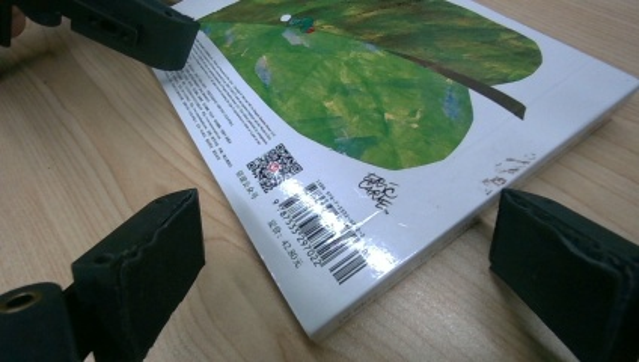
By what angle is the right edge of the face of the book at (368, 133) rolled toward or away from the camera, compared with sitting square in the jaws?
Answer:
11° toward the camera
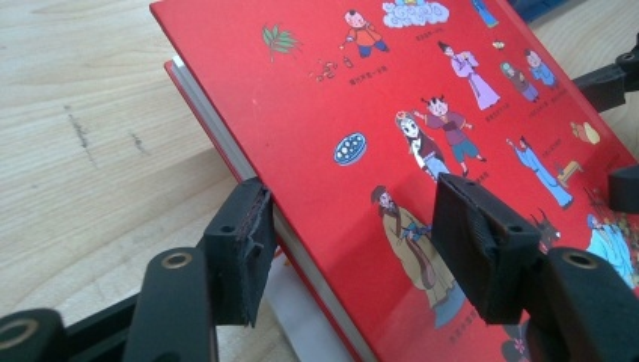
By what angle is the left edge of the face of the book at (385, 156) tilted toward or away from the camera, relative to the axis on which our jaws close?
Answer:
18° toward the camera
